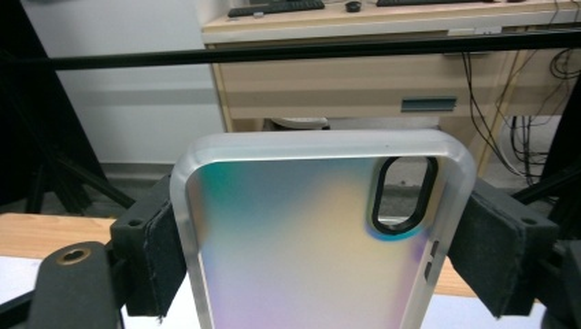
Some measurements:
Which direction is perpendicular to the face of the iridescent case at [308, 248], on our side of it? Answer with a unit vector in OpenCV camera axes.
[0.07, 0.46, -0.88]
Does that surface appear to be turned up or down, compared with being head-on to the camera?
Down.
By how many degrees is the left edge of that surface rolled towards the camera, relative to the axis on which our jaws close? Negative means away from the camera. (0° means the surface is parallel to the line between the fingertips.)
4
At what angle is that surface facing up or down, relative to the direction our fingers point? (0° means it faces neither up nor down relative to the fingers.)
10° down.
